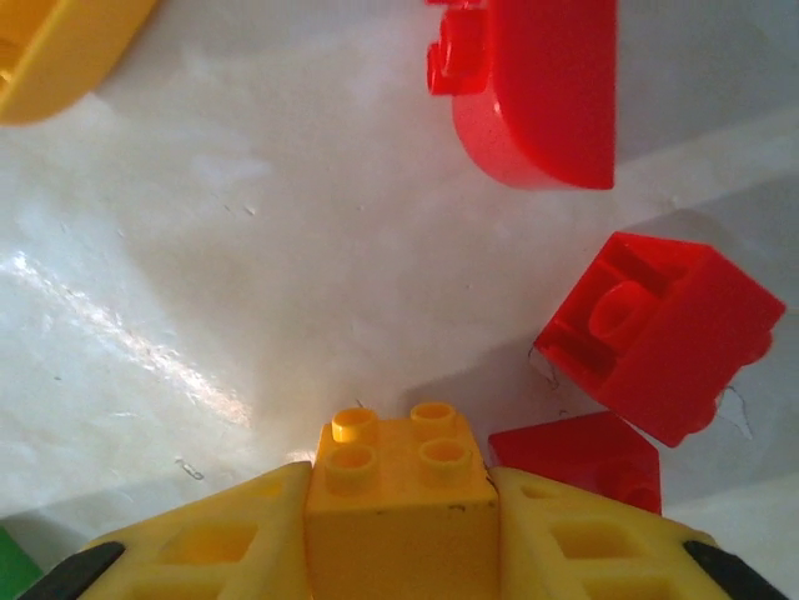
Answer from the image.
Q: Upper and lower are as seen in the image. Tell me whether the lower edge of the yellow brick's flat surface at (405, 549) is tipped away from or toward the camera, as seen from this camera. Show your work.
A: Normal (right, down, forward): [0.06, 0.20, -0.98]
Result: Away.
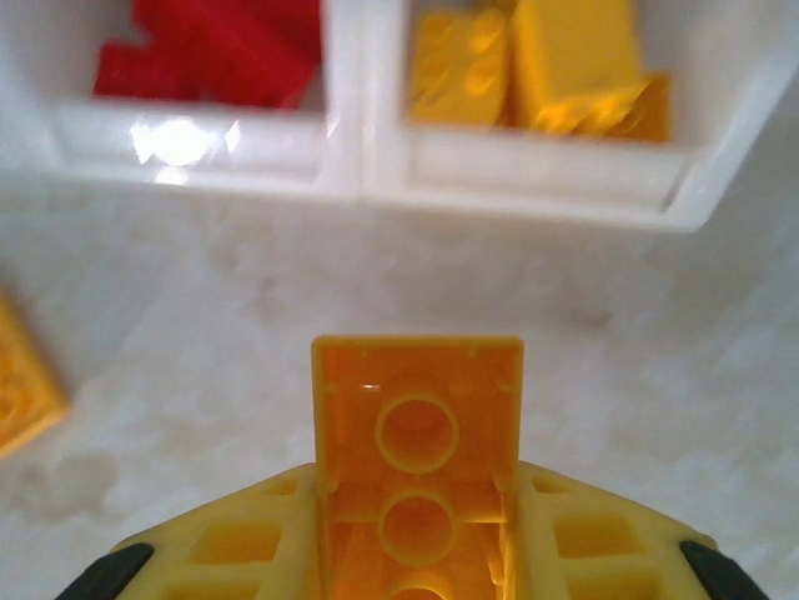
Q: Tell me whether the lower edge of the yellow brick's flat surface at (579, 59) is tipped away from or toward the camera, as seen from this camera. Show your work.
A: Normal (right, down, forward): [-0.06, -0.09, -0.99]
Result: Toward.
